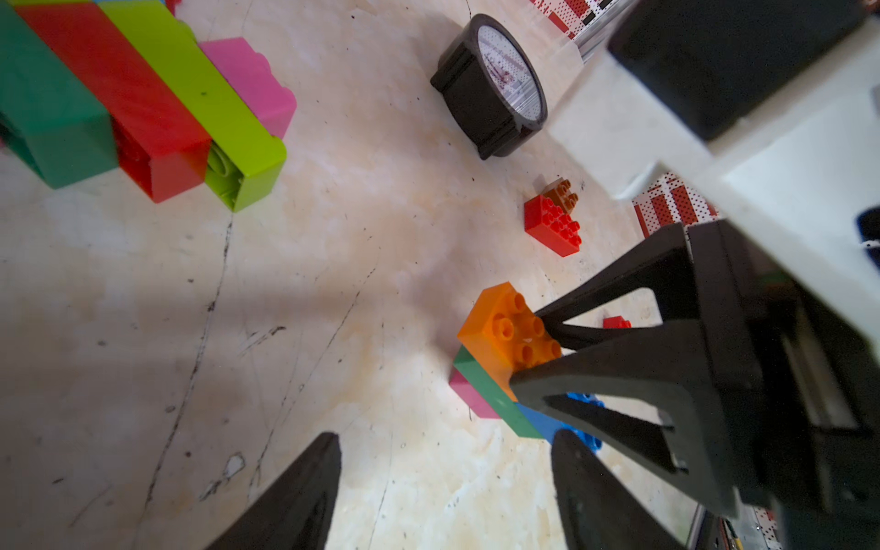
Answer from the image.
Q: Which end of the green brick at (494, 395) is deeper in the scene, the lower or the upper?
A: Lower.
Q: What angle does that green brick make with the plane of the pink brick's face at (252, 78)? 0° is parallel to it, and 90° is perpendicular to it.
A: 1°.
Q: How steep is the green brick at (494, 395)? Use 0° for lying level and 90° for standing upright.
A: 1°.
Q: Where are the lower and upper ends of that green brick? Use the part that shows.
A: (537, 444) and (456, 352)
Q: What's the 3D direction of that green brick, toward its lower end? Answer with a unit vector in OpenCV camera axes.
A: [0.64, 0.72, 0.25]
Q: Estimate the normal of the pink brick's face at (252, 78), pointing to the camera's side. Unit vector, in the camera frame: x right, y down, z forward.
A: [0.63, -0.28, -0.72]
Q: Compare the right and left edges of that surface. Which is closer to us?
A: Left.
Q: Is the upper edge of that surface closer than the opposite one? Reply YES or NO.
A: NO
